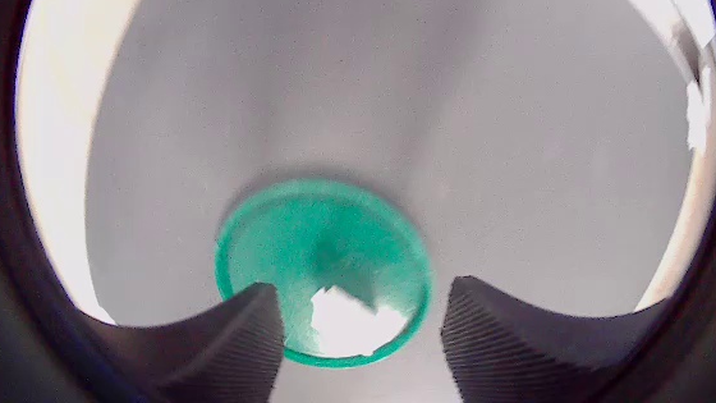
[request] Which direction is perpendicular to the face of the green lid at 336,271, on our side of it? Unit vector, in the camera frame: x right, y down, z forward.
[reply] (0.00, 0.13, -0.99)
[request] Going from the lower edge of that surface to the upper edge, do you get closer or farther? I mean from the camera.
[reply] Closer.
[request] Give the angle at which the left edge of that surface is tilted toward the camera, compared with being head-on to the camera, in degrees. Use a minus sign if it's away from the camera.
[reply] -4
